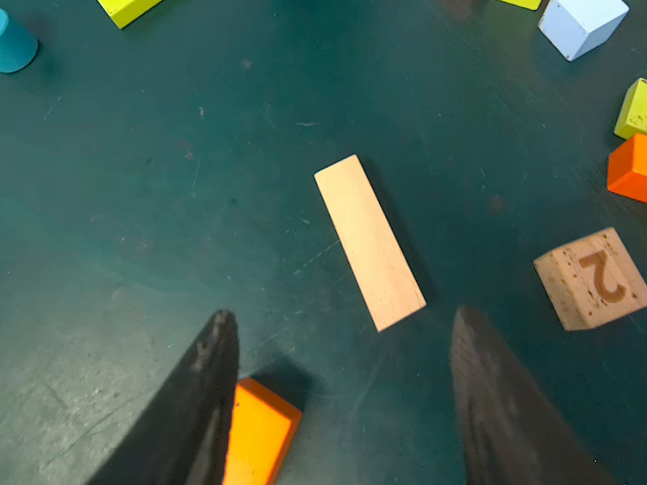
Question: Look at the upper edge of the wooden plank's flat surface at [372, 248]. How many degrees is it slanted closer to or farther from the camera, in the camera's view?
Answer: 11° farther.

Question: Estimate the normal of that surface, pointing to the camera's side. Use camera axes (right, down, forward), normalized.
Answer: (-0.09, -0.21, -0.97)

